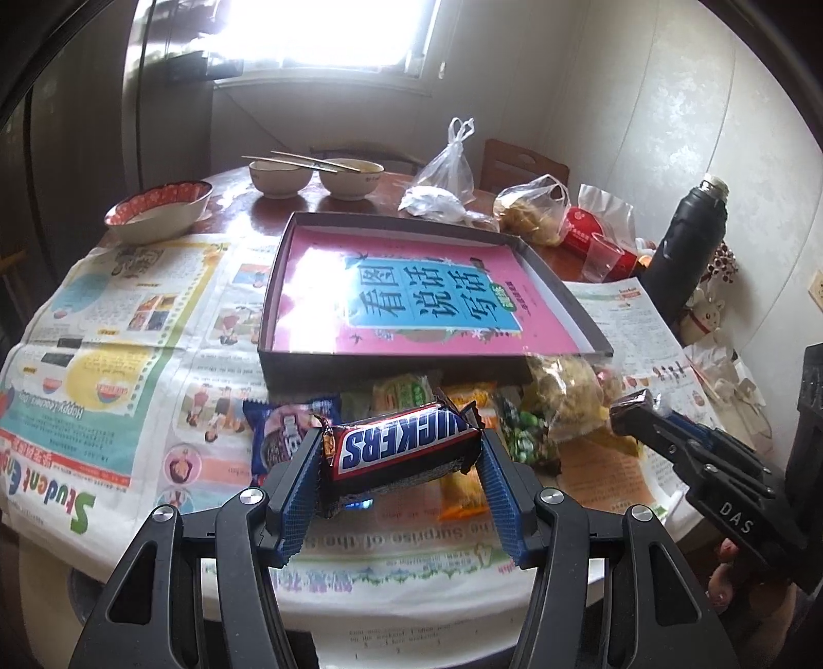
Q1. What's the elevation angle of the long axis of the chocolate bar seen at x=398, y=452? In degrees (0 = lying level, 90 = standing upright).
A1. 9°

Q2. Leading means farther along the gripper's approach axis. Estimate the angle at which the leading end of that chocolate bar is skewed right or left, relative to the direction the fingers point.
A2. 73° right

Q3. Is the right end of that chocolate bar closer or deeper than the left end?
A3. deeper

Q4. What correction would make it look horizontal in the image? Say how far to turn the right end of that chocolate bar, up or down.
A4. turn it 16° down

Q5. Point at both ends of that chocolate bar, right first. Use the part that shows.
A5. x=482, y=425 and x=312, y=474

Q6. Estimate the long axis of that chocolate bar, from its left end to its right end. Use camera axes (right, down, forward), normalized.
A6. x=0.94, y=-0.20, z=0.29

